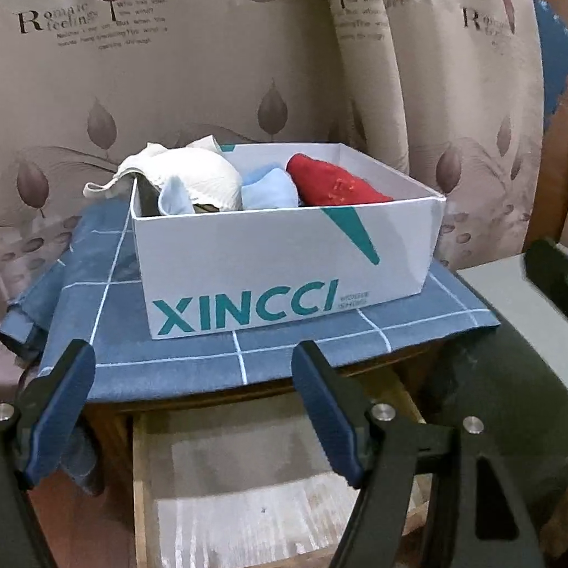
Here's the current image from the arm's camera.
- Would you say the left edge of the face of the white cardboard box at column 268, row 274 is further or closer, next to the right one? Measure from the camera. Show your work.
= Normal (right, down, forward): (0.32, 0.59, -0.74)
Result: Closer.
